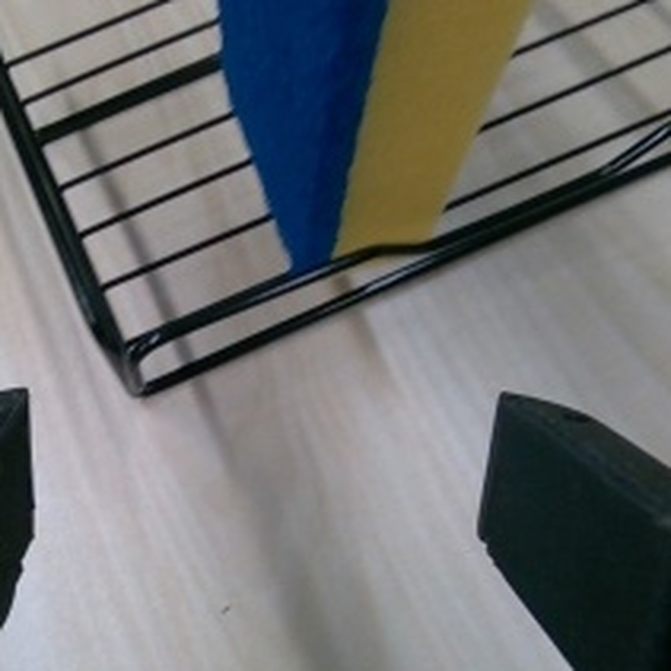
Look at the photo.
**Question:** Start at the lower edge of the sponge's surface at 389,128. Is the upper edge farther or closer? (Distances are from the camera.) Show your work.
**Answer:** Normal (right, down, forward): x=0.29, y=0.86, z=-0.42
Result: closer

